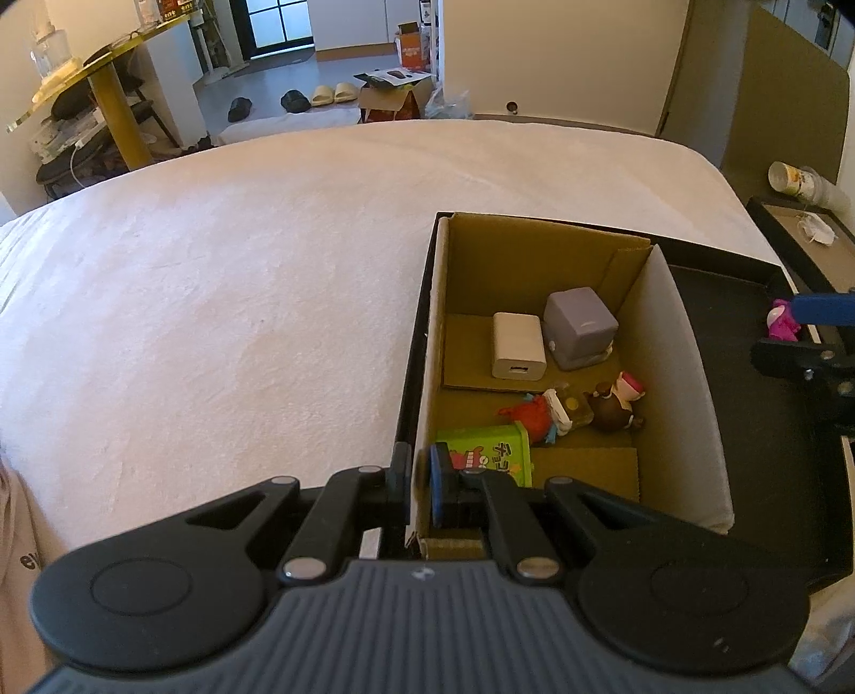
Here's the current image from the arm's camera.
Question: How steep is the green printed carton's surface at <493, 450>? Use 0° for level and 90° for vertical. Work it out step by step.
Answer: Normal (right, down, forward): (-0.08, -0.48, -0.88)
Up: (-0.03, -0.55, -0.84)
Result: 6 deg.

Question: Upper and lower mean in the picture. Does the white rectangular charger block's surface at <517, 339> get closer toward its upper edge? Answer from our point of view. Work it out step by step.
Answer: Normal (right, down, forward): (0.00, -0.61, -0.79)
Result: No.

